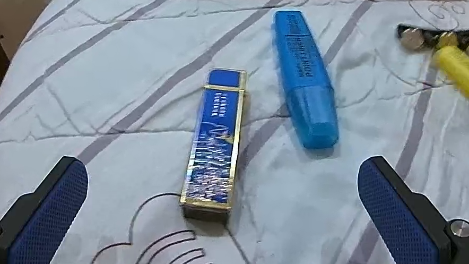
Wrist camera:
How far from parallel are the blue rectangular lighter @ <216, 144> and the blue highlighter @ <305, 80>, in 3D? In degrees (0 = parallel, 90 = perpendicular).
7°
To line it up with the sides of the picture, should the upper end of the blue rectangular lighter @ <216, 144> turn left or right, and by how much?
Turn it left by 10°
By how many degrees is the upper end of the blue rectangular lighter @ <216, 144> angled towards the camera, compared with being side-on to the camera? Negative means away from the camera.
-35
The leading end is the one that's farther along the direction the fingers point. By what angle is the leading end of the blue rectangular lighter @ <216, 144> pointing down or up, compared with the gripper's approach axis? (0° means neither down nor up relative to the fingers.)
Up by 28°
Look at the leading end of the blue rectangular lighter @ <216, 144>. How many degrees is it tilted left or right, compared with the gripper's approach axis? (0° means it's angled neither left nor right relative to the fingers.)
Right by 9°
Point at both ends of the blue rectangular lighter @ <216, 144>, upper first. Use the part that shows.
<229, 69> and <204, 219>
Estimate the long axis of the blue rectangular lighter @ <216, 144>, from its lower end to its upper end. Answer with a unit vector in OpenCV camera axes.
x=0.10, y=-0.81, z=0.58
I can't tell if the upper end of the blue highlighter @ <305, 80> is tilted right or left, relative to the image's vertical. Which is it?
Left
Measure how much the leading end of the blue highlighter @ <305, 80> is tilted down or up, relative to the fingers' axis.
Up by 27°
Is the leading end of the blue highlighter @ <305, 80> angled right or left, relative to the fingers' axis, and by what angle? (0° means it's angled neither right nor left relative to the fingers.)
Right by 1°
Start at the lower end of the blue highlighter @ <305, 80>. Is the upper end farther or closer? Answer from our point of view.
Farther
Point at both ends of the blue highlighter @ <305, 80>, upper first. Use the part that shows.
<285, 8> and <321, 152>
